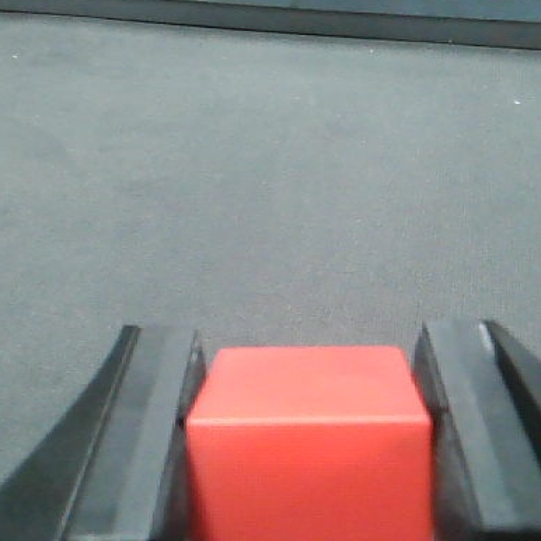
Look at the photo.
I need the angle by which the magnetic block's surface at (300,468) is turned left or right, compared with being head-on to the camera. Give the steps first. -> Normal (right, down, forward): [0.00, 0.24, -0.97]
Result: 3° right.
